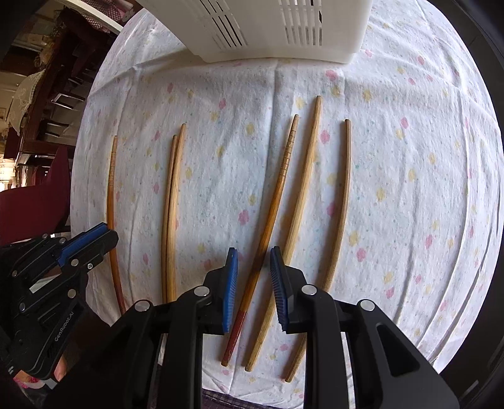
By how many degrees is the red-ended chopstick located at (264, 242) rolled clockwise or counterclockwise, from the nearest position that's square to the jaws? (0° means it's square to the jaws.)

CW by 15°.

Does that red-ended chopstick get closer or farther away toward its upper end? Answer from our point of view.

Closer.

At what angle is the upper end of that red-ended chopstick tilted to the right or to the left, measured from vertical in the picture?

Right by 16°.

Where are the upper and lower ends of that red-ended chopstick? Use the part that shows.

(297, 114) and (224, 366)

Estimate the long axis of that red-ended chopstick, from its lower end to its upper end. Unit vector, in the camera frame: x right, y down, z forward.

[0.25, -0.96, -0.09]

